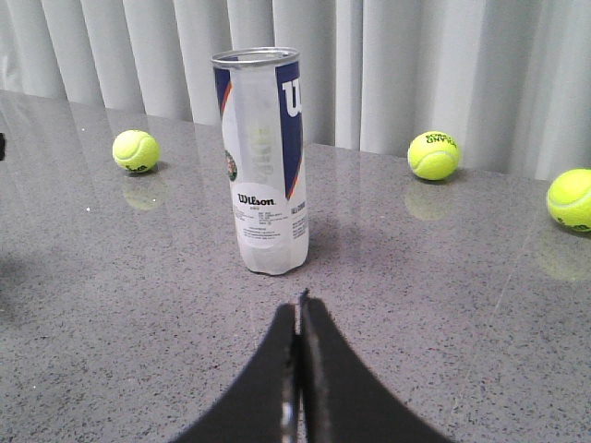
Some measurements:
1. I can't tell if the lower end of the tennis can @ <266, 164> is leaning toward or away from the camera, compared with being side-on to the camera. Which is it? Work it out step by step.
Ends: lower <276, 274>; upper <255, 48>
Axis, upper to lower (right, down, forward): (0.06, 0.86, 0.50)
Result: away
